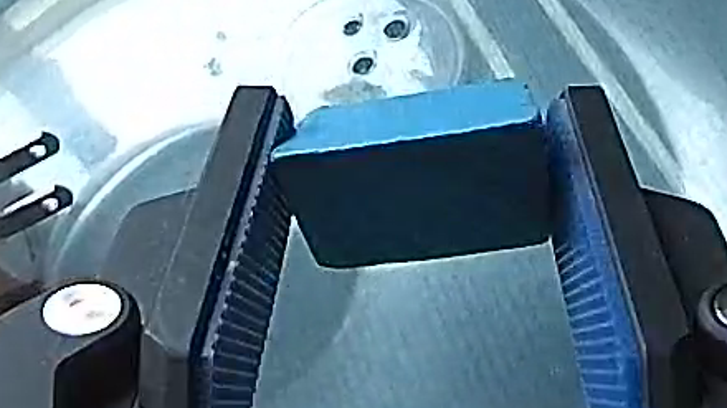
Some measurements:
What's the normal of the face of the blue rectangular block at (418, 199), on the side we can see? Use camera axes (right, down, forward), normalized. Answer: (-0.04, 0.77, -0.64)
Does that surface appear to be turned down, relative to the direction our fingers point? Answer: Yes.
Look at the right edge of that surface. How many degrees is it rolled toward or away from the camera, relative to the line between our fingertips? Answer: 0°.
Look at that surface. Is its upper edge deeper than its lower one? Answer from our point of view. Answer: No.
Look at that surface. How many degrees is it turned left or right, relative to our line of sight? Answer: 0°.
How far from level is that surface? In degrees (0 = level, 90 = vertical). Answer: 76°.
